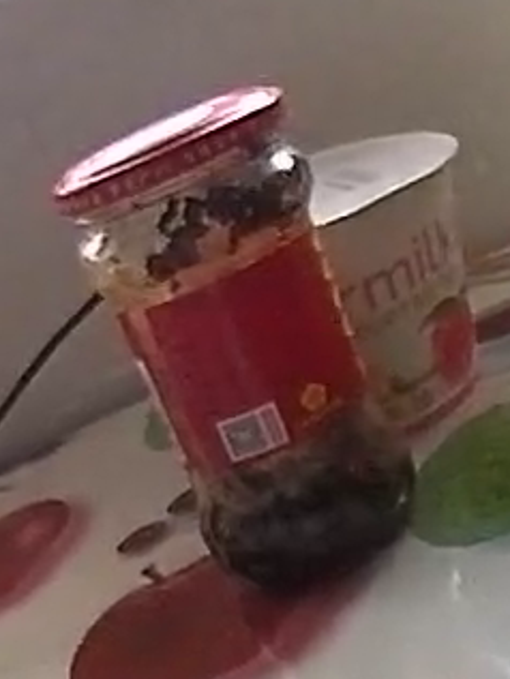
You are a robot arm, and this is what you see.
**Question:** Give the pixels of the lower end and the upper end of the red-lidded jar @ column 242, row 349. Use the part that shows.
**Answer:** column 337, row 576 and column 155, row 121

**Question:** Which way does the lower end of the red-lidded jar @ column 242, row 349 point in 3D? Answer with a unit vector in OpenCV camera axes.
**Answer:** (0.38, 0.89, 0.27)

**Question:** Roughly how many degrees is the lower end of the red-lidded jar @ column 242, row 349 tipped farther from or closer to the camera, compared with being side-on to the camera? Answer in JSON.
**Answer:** {"direction": "farther", "degrees": 16}

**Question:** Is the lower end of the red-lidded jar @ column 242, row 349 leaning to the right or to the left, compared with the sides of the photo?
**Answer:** Right.

